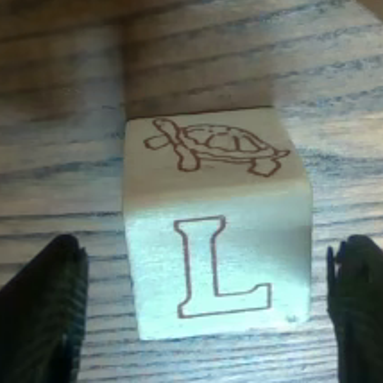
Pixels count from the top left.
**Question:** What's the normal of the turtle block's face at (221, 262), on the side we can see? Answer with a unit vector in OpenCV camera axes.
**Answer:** [0.05, 0.52, -0.85]

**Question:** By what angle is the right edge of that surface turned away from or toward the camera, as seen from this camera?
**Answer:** 7 deg away

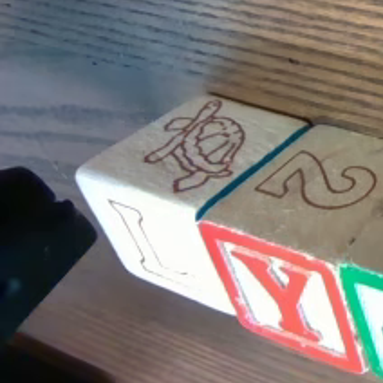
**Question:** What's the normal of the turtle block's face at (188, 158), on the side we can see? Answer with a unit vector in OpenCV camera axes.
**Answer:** [-0.30, -0.75, -0.59]

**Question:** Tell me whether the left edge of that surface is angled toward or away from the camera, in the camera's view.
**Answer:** away

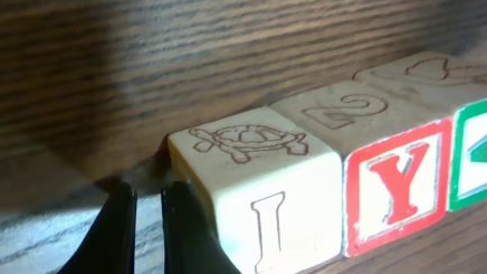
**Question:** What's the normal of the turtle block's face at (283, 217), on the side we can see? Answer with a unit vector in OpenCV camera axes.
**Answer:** [0.44, 0.38, -0.82]

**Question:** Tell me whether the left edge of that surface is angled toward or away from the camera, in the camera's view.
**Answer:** toward

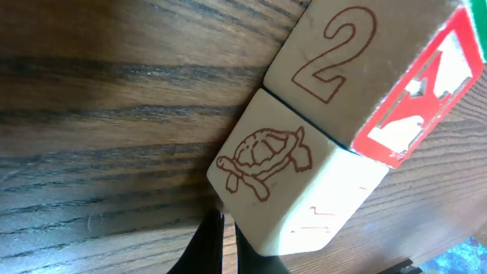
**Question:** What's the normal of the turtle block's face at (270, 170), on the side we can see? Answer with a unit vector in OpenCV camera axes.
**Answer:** [-0.63, -0.15, -0.76]

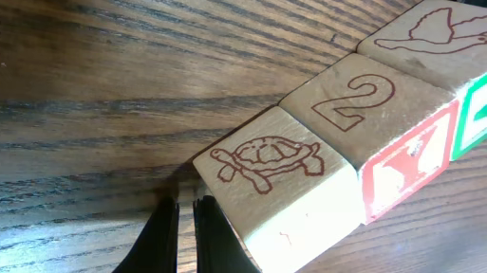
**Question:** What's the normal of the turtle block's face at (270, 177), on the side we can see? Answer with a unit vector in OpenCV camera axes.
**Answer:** [-0.22, -0.61, -0.76]

